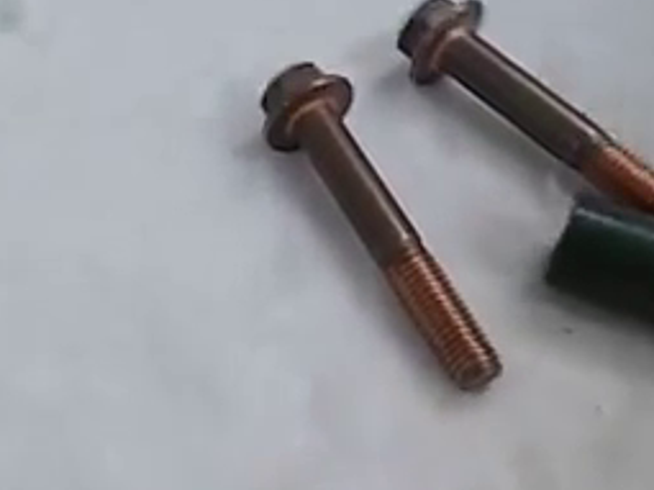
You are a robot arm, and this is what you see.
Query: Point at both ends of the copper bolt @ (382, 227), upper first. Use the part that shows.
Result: (280, 73) and (485, 385)
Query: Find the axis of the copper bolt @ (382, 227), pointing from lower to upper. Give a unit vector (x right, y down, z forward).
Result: x=-0.47, y=-0.77, z=0.42
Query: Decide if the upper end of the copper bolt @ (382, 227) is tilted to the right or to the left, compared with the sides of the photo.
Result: To the left.
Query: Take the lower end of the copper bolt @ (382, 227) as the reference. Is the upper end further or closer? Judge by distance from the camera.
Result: Further.
